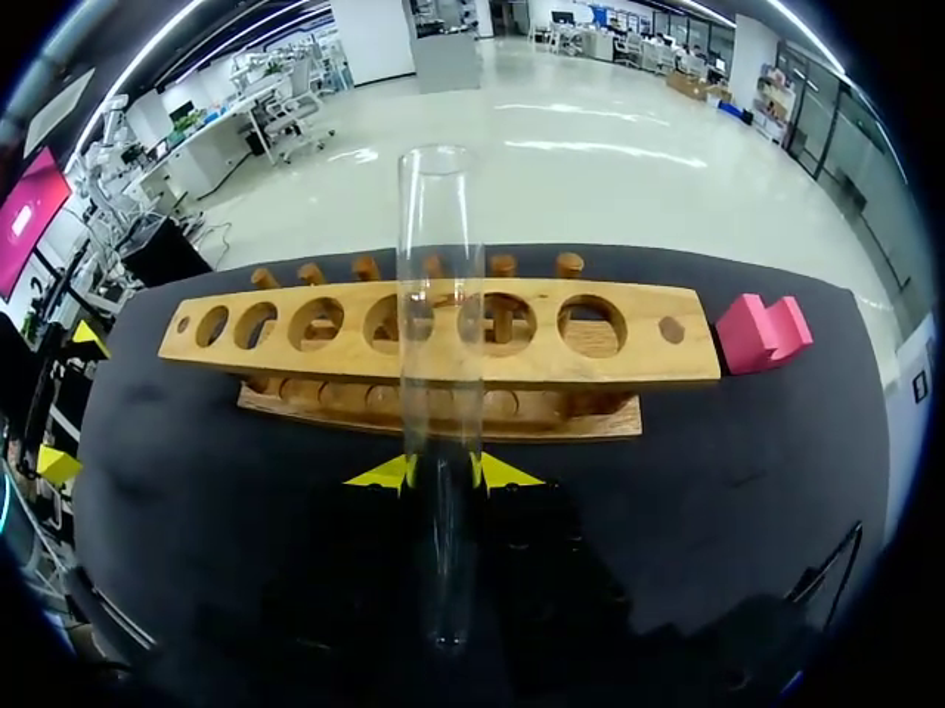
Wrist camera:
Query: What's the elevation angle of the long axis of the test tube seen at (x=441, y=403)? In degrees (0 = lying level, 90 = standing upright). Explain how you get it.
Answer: Ends: lower (x=449, y=655); upper (x=439, y=145)
Axis, upper to lower (right, down, forward): (0.01, 1.00, 0.03)
Up: (-0.06, -0.46, -0.89)
Result: 29°
